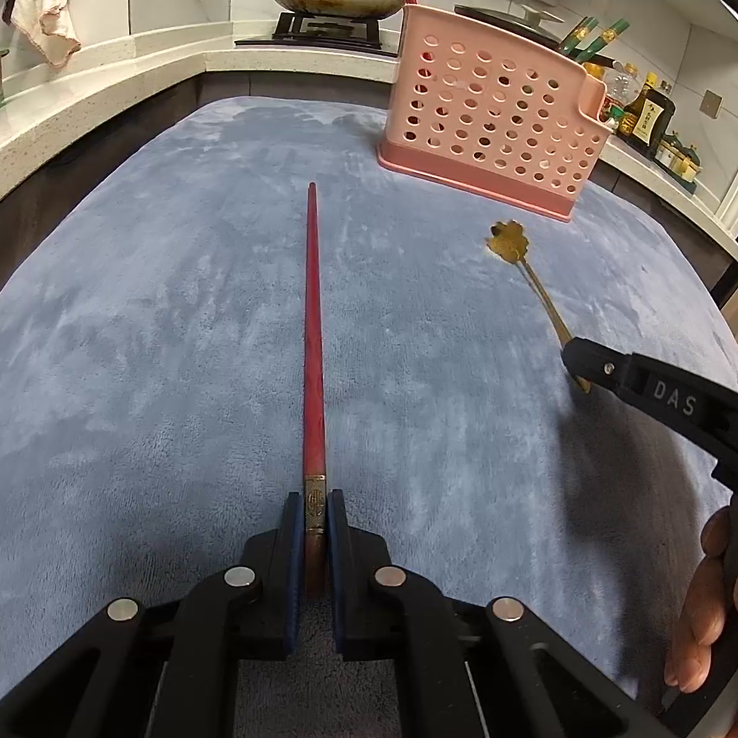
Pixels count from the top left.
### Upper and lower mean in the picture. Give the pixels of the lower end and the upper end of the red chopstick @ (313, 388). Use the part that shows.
(315, 593) and (312, 182)

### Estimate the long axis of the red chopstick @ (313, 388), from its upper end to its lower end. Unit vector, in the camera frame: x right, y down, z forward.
x=0.09, y=0.81, z=-0.58

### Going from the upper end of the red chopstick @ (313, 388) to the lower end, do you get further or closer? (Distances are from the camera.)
Closer.

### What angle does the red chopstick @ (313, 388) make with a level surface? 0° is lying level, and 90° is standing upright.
1°.

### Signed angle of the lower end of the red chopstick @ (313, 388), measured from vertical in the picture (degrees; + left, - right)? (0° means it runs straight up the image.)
0

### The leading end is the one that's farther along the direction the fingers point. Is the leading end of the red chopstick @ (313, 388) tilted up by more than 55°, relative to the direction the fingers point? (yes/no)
No.

